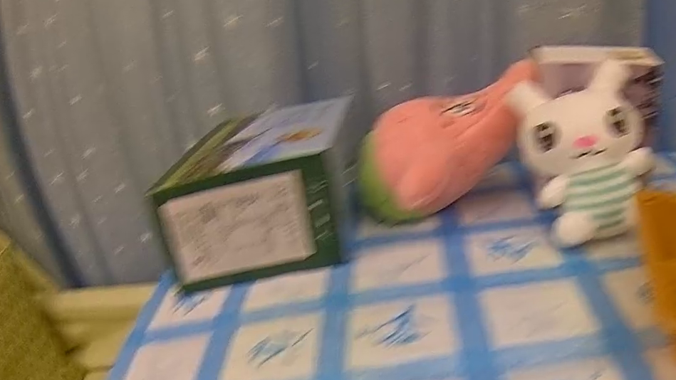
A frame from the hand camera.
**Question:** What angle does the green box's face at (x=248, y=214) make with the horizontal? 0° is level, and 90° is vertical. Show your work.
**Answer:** Normal (right, down, forward): (-0.09, 0.33, -0.94)
Up: (-0.19, -0.91, -0.37)
Result: 86°.

